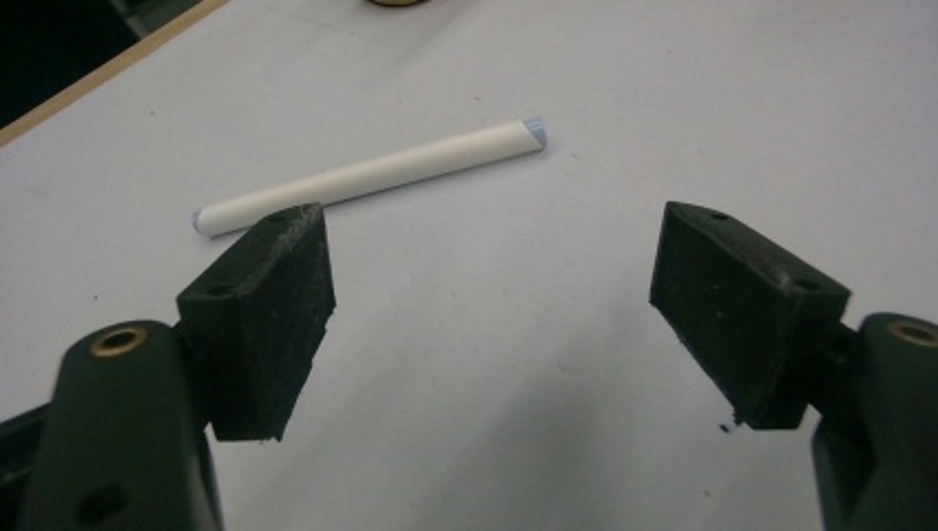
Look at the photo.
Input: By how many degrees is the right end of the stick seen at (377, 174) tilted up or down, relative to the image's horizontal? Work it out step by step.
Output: Ends: right (545, 132); left (194, 222)
Result: Up by 14 deg
